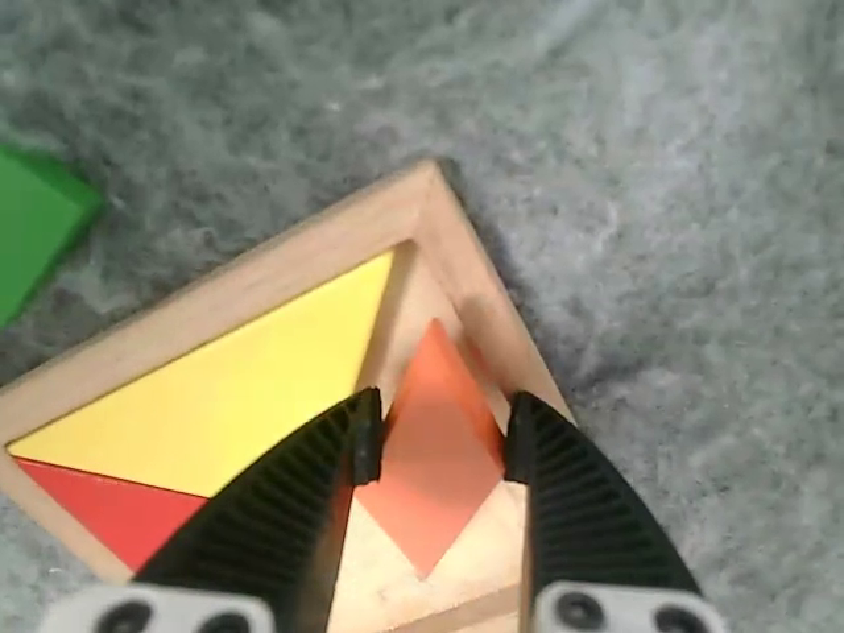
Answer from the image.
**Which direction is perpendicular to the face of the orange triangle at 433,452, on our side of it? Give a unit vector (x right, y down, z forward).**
(-0.17, 0.52, -0.84)

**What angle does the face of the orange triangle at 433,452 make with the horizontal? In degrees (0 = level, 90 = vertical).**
7°

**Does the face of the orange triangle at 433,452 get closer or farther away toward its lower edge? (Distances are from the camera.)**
Farther away

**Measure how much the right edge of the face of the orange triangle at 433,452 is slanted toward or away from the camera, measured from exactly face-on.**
Toward by 12°

